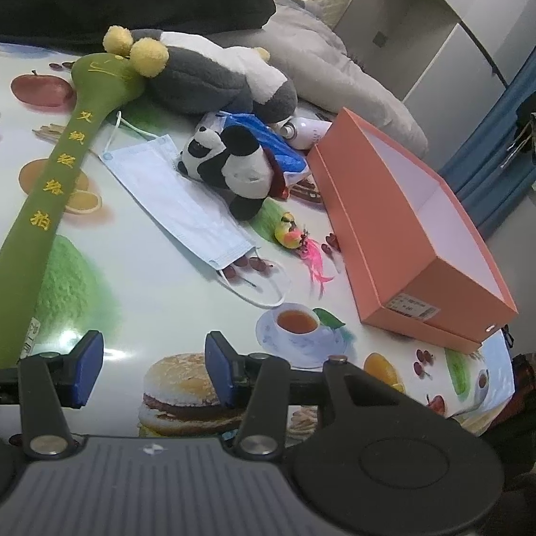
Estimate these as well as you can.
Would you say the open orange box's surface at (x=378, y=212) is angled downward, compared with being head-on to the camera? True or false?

false

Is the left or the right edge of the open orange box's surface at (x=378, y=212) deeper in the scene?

left

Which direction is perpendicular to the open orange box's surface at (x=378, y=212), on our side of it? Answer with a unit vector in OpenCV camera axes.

[-0.83, -0.29, -0.48]

